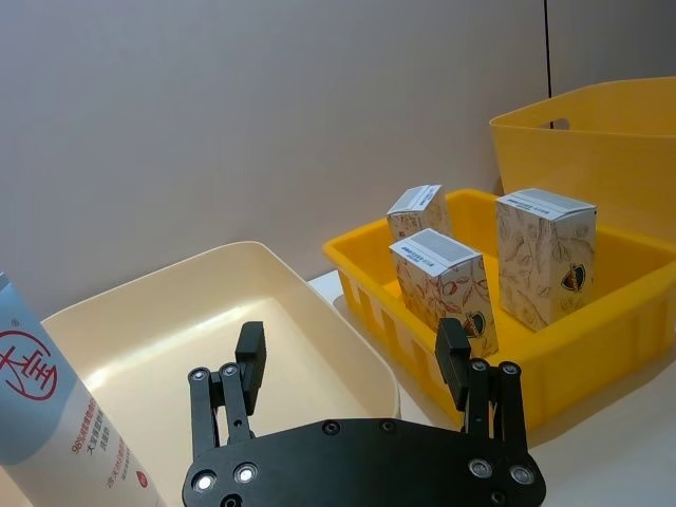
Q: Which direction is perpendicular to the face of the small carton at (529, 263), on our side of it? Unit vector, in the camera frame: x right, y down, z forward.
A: (-0.93, 0.31, -0.18)
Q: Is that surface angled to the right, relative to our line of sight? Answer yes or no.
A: no
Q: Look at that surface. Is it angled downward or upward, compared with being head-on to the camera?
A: downward
